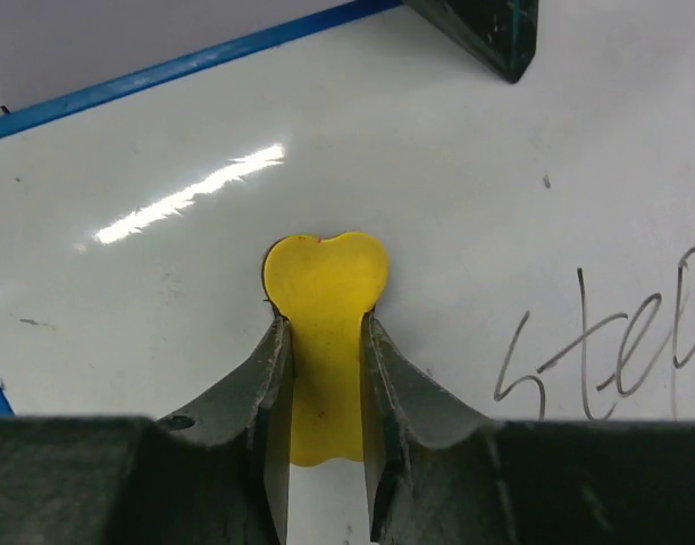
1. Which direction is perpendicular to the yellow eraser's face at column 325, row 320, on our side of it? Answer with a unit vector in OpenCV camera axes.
(0.20, 0.06, -0.98)
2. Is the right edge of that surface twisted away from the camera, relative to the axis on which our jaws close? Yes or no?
yes
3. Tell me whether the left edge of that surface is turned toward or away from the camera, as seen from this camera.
toward
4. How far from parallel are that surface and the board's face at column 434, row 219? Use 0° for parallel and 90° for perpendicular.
2 degrees
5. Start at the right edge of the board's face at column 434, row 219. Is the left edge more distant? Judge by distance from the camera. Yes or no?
no
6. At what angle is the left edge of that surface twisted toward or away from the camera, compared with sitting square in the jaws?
11 degrees toward
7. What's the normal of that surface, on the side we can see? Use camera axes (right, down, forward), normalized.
(0.22, 0.08, -0.97)
